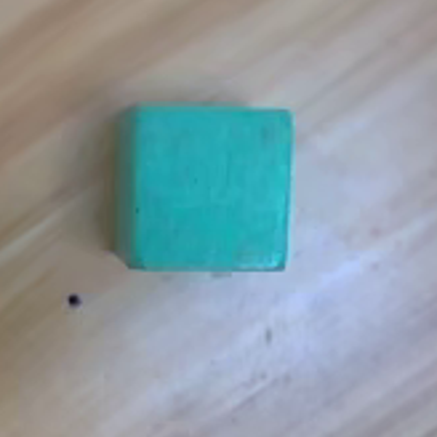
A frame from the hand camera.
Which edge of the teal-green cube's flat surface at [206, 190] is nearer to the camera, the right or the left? Left.
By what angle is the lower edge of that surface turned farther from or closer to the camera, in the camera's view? 2 degrees farther.
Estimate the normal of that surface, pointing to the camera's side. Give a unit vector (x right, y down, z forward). (0.17, 0.05, -0.98)
